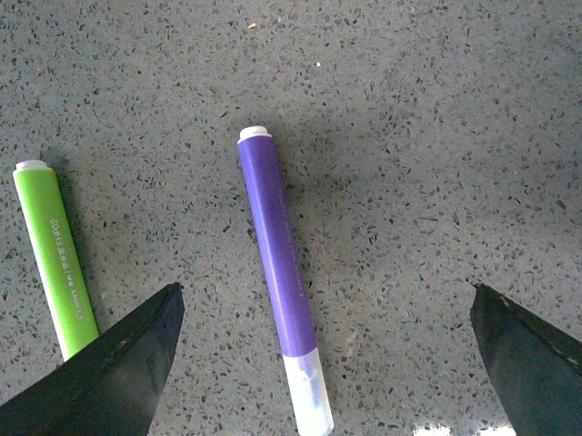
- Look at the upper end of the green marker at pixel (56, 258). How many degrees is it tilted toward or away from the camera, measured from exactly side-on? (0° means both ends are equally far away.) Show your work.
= Ends: upper (30, 160); lower (83, 353)
Axis, lower to upper (right, down, forward): (-0.30, -0.95, 0.06)
Result: 8° away
